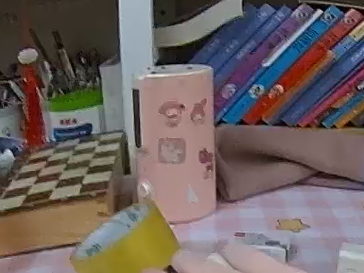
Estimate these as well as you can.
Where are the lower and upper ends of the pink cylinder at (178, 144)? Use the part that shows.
(182, 223) and (175, 67)

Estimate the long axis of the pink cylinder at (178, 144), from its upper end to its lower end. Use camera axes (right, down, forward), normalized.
(0.06, 0.97, 0.24)

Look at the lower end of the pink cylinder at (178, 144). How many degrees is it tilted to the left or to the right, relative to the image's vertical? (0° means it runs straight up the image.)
to the right by 3°

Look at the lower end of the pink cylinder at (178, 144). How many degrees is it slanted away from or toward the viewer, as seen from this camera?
away from the viewer by 15°

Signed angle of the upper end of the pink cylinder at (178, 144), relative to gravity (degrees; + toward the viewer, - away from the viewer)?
-1

